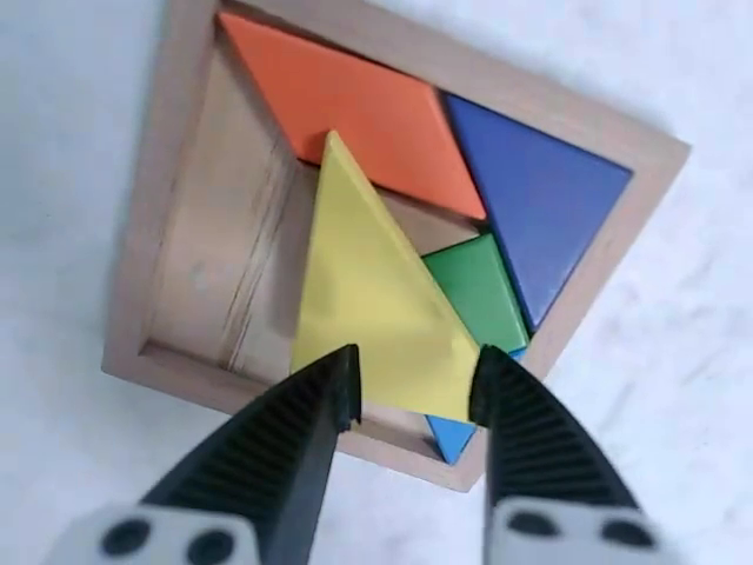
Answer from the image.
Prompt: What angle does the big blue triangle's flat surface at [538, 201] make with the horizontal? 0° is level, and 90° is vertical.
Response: 2°

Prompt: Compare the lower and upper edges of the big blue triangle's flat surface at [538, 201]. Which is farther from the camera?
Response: lower

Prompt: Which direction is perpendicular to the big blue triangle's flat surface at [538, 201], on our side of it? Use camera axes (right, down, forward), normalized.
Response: [-0.05, 0.43, -0.90]

